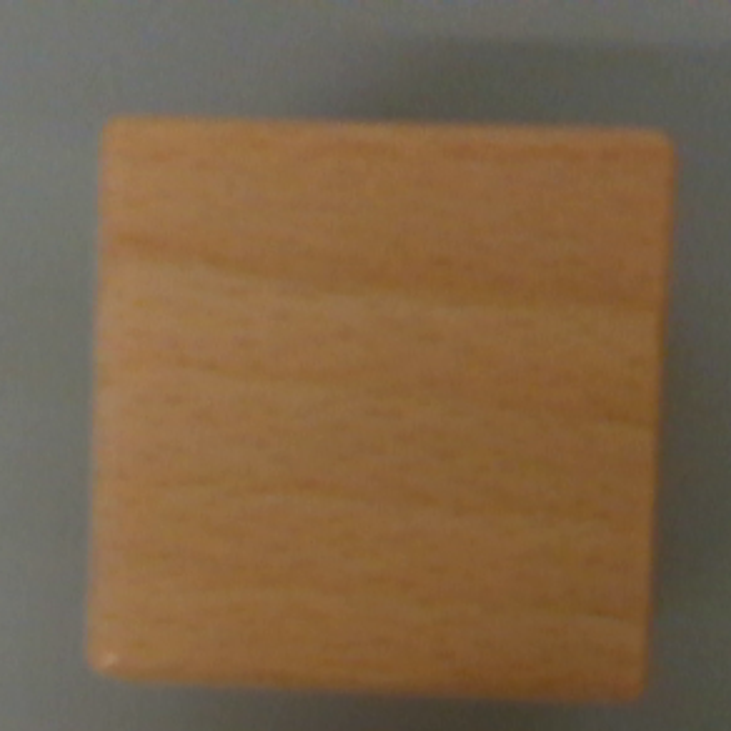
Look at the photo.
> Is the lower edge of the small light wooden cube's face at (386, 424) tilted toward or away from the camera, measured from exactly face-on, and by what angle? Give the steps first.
Normal (right, down, forward): x=-0.05, y=-0.13, z=-0.99
Result: 5 deg toward the camera
